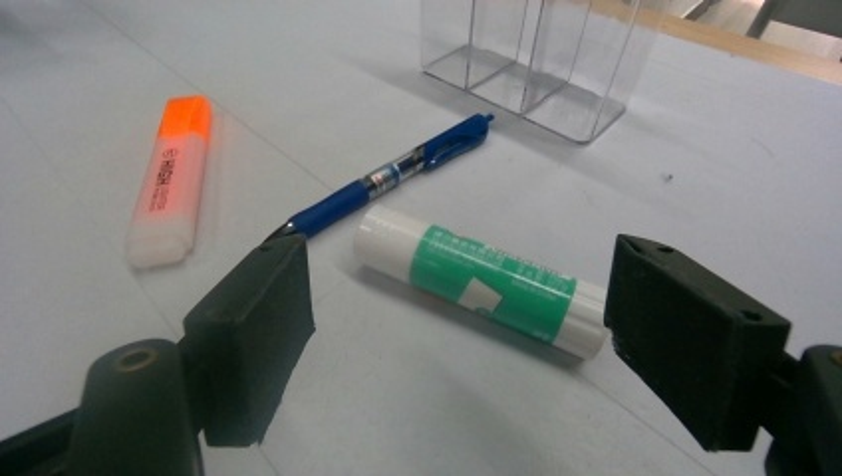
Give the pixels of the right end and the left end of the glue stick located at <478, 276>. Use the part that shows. <608, 332> and <359, 226>
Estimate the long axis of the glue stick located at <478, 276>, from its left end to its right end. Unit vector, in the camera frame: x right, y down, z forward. [0.89, 0.37, -0.27]
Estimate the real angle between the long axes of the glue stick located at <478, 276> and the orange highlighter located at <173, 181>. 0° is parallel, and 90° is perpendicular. 50 deg.
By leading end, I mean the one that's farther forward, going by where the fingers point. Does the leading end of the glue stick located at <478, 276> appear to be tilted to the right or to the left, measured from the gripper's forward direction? Left.
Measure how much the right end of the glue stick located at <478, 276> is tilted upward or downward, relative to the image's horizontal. 23 deg down.
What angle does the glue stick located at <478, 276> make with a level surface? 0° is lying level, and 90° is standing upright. 2 deg.
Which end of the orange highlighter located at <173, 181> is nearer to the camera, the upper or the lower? Lower.
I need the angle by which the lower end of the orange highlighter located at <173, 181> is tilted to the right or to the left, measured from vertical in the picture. 13 deg left.
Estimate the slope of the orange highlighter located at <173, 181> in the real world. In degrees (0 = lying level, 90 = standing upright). 0 deg.
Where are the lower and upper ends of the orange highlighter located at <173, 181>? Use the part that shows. <152, 269> and <194, 93>
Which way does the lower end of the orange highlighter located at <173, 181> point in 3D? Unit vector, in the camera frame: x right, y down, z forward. [0.22, 0.74, -0.64]
